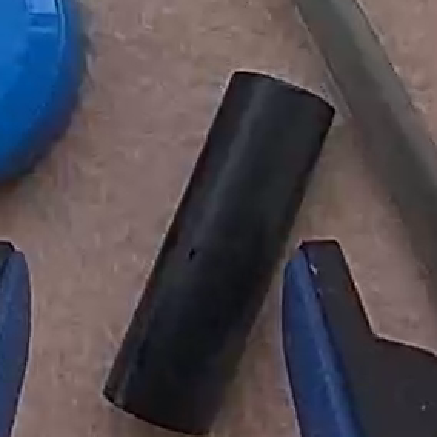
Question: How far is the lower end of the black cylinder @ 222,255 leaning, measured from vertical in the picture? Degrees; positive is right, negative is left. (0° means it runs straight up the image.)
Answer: -21

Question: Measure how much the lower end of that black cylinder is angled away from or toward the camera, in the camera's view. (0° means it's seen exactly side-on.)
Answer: Away by 2°

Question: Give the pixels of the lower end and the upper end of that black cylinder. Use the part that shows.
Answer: 155,427 and 285,81

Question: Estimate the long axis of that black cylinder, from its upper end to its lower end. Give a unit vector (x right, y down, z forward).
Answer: x=-0.35, y=0.94, z=-0.01

